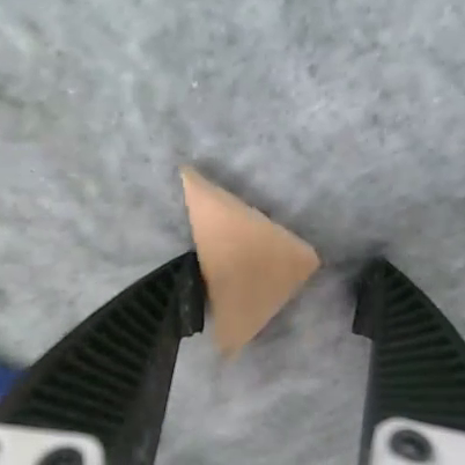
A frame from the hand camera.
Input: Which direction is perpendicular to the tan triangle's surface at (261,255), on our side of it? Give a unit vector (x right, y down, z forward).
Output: [0.00, 0.49, -0.87]
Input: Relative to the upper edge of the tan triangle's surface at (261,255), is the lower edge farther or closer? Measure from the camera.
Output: farther
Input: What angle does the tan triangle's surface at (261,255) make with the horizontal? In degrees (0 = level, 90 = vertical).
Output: 1 degree
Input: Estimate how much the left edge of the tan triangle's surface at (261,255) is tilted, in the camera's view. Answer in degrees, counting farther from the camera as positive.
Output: -4
